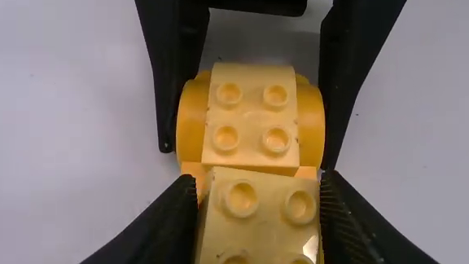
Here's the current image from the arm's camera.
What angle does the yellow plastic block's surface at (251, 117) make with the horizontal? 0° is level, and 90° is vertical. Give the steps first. Normal (right, down, forward): [0.01, -0.39, -0.92]
Up: [0.00, -0.39, -0.92]
Result: 0°
